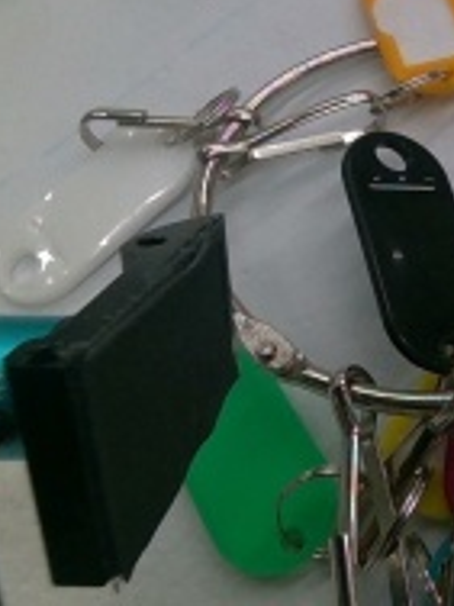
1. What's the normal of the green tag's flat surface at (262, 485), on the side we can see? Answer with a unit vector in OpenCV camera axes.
[-0.40, -0.33, -0.86]
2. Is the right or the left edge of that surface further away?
the left edge
